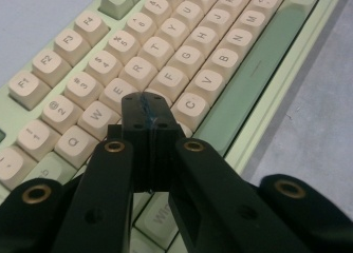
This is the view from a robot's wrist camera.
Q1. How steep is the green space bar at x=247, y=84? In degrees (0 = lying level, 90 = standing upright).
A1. 0 deg

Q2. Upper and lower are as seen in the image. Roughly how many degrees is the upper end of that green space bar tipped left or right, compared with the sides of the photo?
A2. 32 deg right

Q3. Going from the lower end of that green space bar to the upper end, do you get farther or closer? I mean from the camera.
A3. farther

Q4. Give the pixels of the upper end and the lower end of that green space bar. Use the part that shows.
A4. x=297, y=6 and x=207, y=147

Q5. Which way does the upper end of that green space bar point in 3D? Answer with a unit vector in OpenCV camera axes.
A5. (0.52, -0.75, 0.40)

